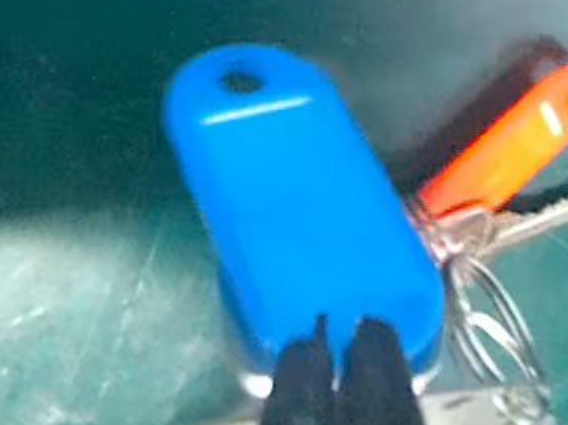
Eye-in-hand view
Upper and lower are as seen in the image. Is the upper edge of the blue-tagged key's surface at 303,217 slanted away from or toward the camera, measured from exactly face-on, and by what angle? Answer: 51° away
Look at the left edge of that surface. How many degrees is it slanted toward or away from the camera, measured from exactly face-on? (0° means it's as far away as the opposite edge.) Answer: 4° toward
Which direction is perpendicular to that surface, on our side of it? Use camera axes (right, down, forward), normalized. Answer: [0.04, -0.78, -0.63]
